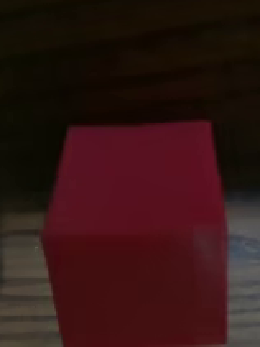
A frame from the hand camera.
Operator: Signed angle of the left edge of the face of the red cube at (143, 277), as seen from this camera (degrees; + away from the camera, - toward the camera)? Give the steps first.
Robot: Normal (right, down, forward): x=-0.04, y=0.57, z=-0.82
Result: 1
